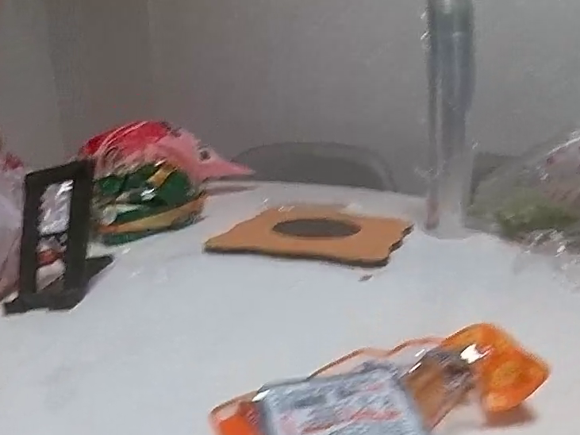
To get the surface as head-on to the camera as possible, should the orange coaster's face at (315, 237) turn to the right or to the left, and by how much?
turn it to the right by 2°

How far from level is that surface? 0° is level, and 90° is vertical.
0°

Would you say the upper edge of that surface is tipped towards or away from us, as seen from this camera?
away from us

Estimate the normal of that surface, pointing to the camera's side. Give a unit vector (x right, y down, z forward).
[-0.04, -0.97, -0.24]

